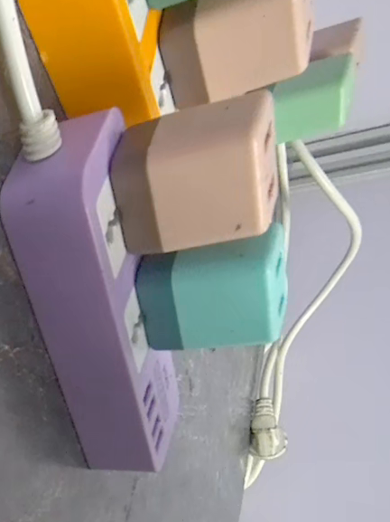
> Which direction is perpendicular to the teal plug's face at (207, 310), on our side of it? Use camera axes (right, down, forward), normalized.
x=-0.16, y=0.59, z=-0.79
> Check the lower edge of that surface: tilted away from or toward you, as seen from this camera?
Away
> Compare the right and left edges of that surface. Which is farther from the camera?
Left
